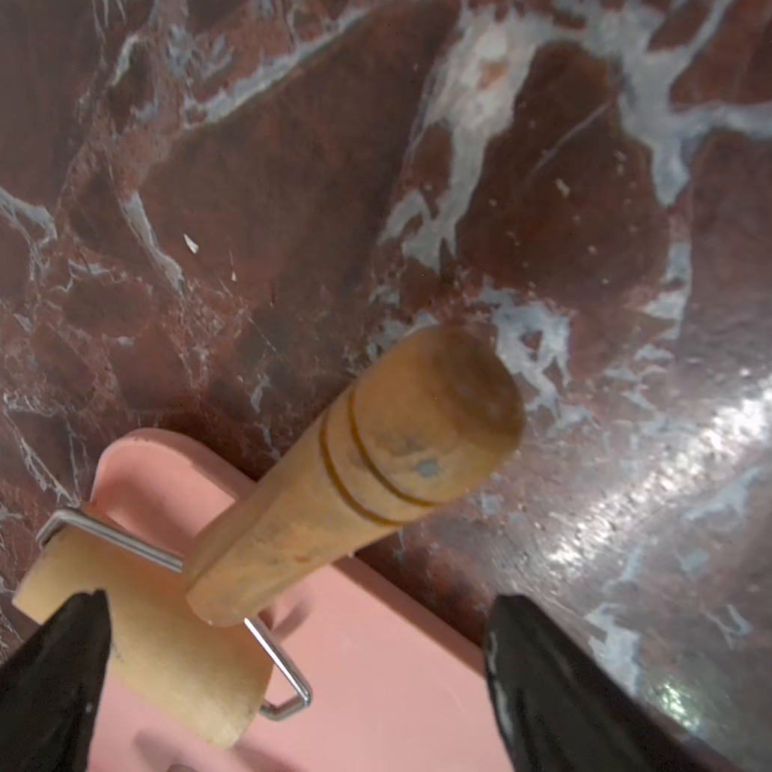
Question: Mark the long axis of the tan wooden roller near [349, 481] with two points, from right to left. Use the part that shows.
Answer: [501, 362] and [189, 606]

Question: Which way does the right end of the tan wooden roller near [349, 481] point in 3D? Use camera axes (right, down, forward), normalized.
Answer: x=0.62, y=-0.53, z=-0.57

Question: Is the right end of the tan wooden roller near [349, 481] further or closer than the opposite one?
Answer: closer

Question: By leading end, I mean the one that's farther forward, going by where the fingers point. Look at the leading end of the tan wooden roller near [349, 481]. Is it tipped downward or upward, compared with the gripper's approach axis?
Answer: down

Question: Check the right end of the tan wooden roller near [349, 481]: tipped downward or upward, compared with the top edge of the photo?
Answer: up

